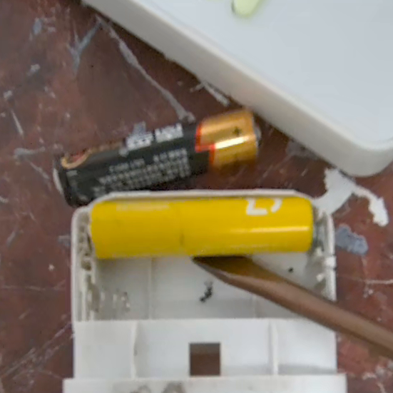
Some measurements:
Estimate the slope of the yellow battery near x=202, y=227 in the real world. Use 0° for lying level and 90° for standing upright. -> 2 degrees.
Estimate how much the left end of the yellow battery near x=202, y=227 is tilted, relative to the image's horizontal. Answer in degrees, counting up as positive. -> -1
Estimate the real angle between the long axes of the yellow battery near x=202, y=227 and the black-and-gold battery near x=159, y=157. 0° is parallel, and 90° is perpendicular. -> 12 degrees.
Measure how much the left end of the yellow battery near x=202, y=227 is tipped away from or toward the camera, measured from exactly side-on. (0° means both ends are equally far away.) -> Away by 1 degree.
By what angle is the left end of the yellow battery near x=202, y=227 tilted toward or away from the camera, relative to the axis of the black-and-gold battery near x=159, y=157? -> Toward by 2 degrees.
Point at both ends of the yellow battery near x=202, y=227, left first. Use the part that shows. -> x=89, y=229 and x=314, y=225
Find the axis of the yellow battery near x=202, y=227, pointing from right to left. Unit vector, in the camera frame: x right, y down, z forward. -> [-1.00, 0.02, 0.03]
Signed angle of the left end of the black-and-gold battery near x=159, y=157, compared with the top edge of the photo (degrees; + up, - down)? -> -15
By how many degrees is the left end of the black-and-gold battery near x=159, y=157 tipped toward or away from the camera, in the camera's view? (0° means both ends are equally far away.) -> Away by 6 degrees.
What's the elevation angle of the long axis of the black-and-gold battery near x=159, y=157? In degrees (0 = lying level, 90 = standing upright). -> 3 degrees.
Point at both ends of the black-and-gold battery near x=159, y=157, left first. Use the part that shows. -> x=57, y=185 and x=260, y=130
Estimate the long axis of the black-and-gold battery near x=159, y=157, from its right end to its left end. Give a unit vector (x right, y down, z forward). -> [-0.97, 0.24, 0.05]
